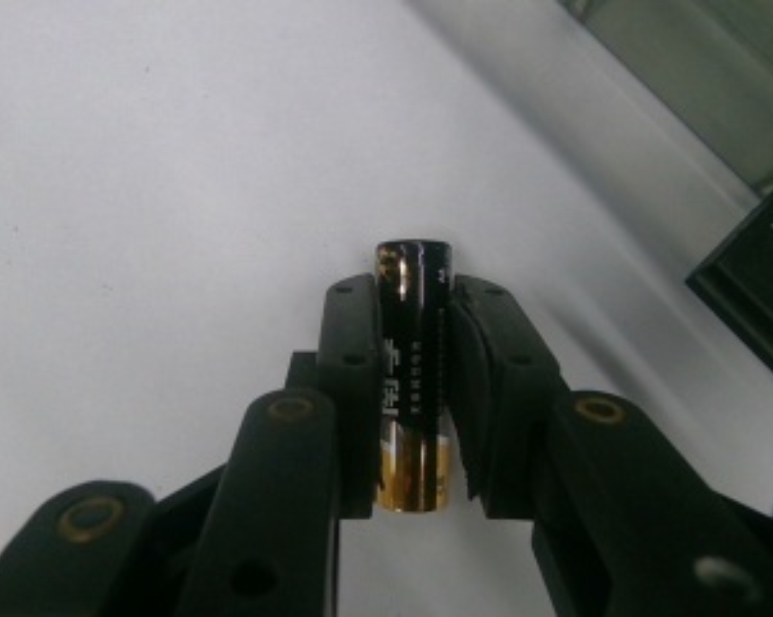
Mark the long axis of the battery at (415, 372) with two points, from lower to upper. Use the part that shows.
(414, 511) and (415, 240)
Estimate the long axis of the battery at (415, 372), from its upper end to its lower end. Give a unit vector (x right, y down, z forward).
(0.00, 1.00, 0.05)
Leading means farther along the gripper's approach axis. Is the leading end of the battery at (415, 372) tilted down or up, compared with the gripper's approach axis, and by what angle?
75 degrees up
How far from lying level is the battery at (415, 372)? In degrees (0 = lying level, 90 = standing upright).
4 degrees
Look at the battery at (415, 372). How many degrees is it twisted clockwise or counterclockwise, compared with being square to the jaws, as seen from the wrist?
0 degrees
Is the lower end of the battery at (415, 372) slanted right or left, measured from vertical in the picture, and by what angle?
0 degrees
